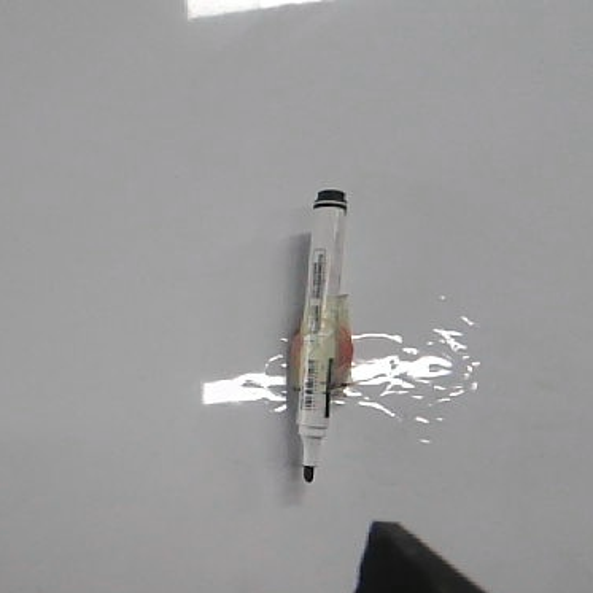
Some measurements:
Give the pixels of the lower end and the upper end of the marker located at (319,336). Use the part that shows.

(309,481) and (331,189)

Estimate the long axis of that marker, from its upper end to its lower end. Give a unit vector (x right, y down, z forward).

(-0.07, 0.99, -0.15)

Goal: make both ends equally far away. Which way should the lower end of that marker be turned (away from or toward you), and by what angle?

Turn it away from me by 6 degrees

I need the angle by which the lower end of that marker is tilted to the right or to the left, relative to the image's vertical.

Left by 4 degrees

